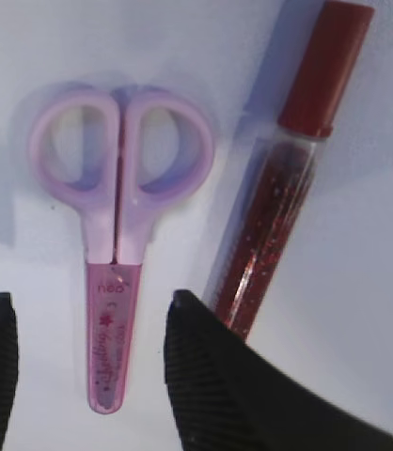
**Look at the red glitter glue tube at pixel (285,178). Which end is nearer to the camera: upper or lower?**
Upper.

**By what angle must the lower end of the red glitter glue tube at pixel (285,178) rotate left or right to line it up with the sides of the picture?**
Turn it 21° right.

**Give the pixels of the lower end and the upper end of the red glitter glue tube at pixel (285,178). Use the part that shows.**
(226,331) and (352,4)

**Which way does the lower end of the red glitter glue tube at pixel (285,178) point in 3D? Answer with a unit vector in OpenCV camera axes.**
[-0.26, 0.87, 0.42]

